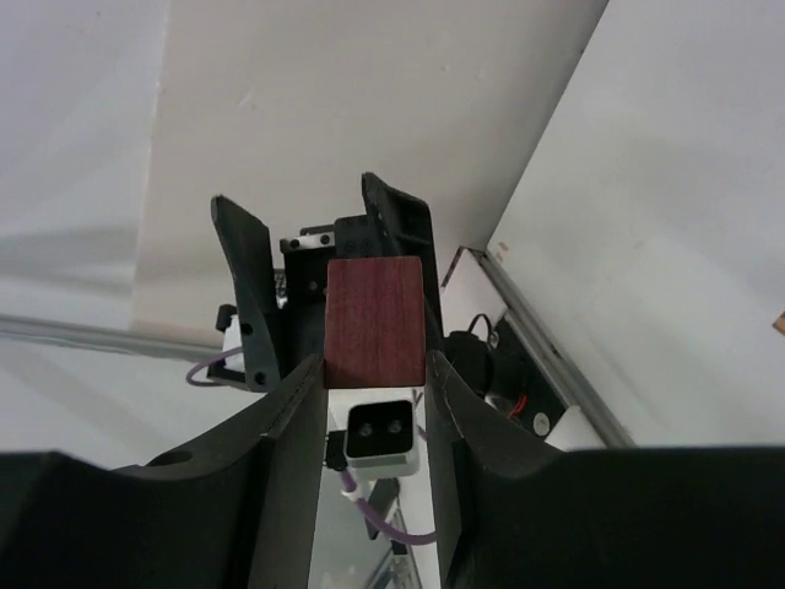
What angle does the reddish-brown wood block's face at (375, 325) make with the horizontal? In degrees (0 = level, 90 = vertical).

62 degrees

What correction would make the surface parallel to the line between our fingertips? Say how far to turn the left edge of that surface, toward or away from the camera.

turn it 4 degrees toward the camera

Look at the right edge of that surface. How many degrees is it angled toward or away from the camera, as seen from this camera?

7 degrees toward the camera

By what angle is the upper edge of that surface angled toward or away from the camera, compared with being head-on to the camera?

17 degrees away from the camera

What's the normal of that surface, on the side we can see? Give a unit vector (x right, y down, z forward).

(-0.08, -0.35, -0.93)

